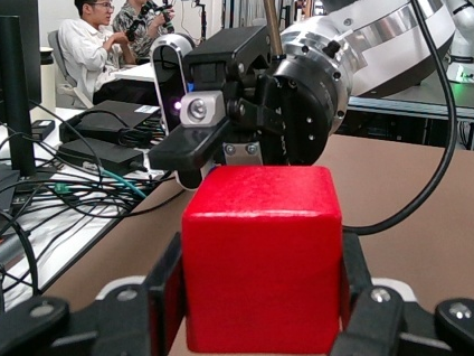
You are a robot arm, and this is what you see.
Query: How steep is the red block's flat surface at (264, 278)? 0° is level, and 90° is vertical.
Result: 81°
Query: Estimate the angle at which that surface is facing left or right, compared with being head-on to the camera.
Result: 4° left
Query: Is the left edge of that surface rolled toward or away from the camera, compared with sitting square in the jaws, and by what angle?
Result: 0°
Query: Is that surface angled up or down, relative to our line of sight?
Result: Down
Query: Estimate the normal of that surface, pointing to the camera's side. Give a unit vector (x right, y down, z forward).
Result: x=-0.12, y=0.26, z=-0.96
